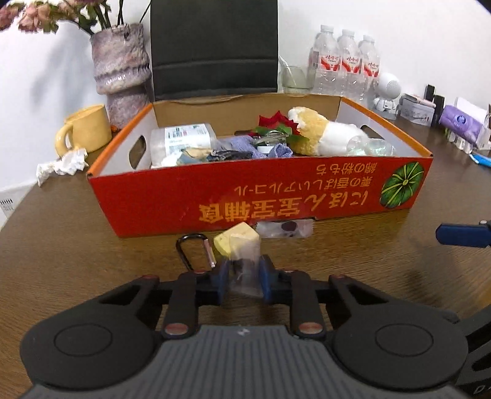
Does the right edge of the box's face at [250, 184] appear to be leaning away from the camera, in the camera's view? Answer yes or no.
yes

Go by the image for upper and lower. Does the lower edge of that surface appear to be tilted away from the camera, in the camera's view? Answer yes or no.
yes

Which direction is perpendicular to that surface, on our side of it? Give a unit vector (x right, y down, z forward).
(0.12, 0.65, -0.75)

